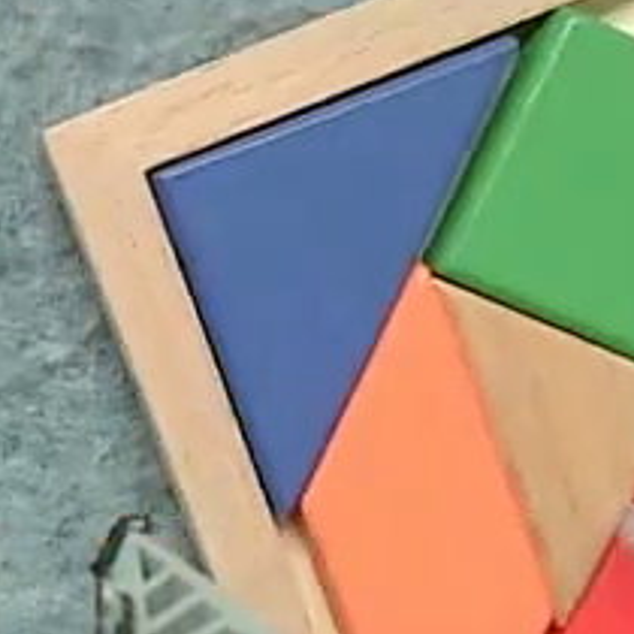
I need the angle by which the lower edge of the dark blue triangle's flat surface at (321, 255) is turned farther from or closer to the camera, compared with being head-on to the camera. 1° farther
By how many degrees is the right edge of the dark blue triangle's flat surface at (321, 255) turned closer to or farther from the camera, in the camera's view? 14° farther
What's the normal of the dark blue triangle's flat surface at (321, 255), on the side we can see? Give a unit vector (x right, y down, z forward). x=0.24, y=0.06, z=-0.97
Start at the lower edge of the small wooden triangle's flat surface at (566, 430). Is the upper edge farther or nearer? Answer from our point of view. nearer
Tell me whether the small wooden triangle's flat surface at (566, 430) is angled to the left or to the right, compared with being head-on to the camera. right
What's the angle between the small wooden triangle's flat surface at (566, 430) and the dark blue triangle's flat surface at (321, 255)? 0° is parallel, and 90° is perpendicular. 1°
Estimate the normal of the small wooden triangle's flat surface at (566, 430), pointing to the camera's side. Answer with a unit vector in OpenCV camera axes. x=0.25, y=0.09, z=-0.96
